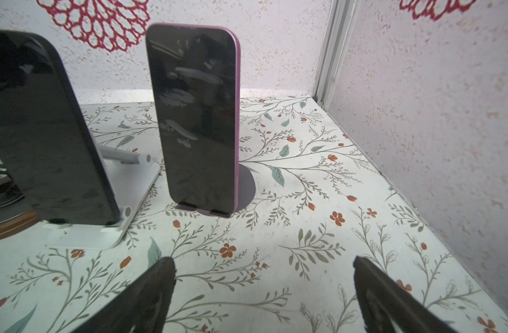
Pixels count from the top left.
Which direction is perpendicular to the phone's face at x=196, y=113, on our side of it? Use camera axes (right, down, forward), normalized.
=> [-0.24, 0.47, -0.85]
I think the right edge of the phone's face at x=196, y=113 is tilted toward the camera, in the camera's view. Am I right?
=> Yes.
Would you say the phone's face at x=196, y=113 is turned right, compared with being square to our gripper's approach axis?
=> No.
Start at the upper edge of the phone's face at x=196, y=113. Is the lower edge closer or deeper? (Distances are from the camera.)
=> Deeper.
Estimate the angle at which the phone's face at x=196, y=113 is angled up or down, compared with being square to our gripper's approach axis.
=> 0 degrees.
